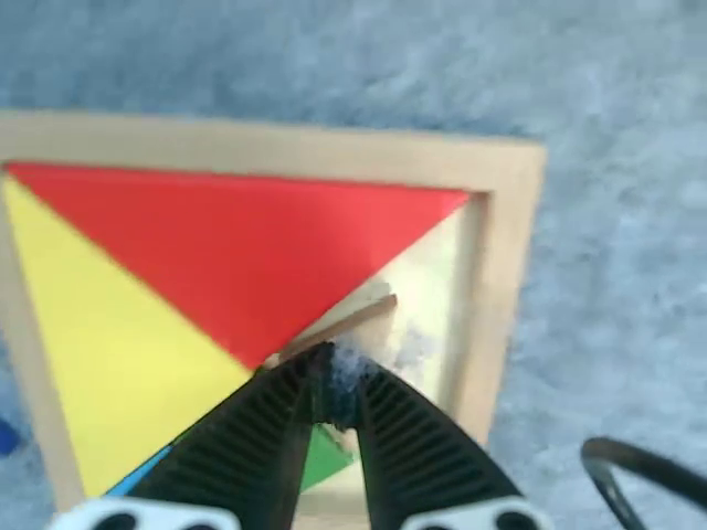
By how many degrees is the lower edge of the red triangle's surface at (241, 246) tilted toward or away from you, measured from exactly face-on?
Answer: 25° away from me
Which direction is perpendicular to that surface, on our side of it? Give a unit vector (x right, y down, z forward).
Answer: [-0.03, 0.44, -0.90]
